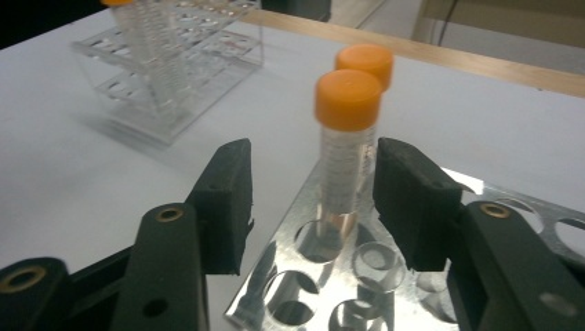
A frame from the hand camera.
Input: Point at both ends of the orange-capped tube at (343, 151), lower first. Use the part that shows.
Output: (334, 230) and (352, 69)
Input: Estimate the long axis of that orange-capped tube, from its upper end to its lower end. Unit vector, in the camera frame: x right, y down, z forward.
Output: (0.03, 0.72, 0.70)
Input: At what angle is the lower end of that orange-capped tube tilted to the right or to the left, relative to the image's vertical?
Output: 7 deg left
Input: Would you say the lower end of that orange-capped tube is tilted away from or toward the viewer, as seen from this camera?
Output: away
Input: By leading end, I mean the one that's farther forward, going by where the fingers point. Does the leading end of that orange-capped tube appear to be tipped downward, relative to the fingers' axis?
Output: yes
